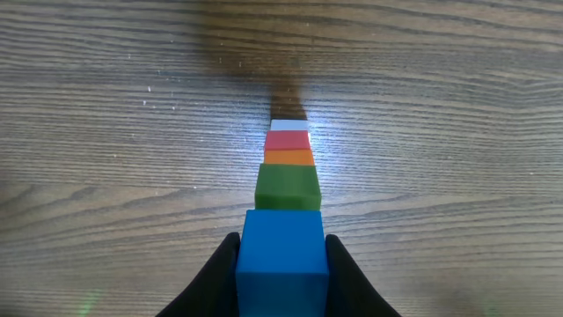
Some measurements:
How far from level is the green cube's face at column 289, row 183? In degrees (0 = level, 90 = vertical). 82°
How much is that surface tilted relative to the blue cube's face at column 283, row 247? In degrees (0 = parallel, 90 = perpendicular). 2°
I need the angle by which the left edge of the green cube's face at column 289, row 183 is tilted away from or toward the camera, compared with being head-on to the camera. toward by 5°
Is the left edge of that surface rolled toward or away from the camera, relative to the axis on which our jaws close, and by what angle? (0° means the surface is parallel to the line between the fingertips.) toward by 1°
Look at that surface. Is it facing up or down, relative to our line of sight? up
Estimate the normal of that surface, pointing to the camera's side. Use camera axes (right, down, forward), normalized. [0.03, -0.84, -0.54]
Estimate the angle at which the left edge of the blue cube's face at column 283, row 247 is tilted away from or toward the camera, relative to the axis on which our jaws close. away by 1°
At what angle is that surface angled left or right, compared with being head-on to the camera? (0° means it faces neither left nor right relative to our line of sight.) 0°
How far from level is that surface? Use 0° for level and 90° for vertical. 82°
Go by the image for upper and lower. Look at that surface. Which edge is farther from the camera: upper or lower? upper
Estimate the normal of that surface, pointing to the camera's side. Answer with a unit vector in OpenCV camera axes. [0.00, -0.84, -0.55]
